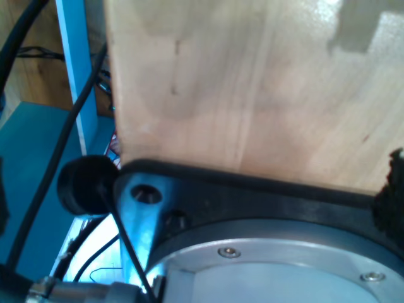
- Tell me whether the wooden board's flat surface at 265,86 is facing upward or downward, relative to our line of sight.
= down
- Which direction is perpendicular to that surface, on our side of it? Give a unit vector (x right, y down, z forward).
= [-0.13, 0.70, -0.70]
